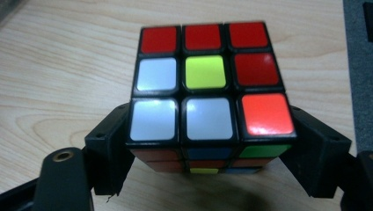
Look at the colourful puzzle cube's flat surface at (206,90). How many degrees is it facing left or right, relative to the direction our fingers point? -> 7 degrees left
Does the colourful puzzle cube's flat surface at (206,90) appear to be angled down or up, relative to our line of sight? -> up
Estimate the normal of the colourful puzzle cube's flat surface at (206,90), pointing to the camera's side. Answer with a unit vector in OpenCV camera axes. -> [-0.09, -0.41, -0.91]
